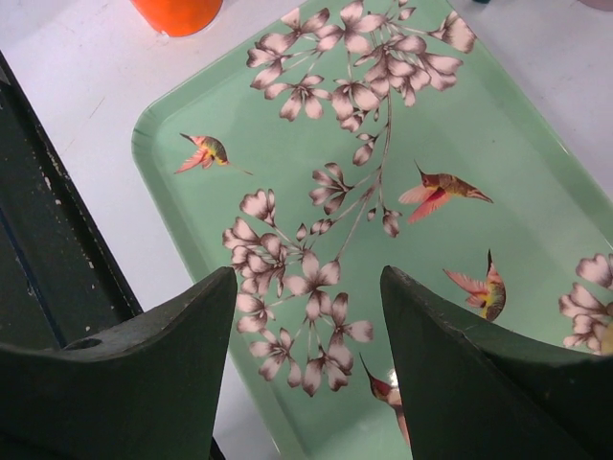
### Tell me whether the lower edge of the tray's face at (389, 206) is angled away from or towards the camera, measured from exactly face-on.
towards the camera

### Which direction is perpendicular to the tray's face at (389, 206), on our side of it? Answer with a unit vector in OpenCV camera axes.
(-0.18, -0.16, -0.97)

